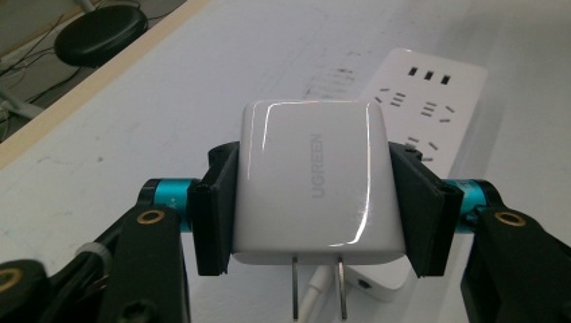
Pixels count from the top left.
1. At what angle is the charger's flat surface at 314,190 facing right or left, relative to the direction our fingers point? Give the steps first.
Normal (right, down, forward): x=-0.04, y=-0.39, z=-0.92
Fingers: x=0.00, y=-0.30, z=0.95
Result: 3° left.
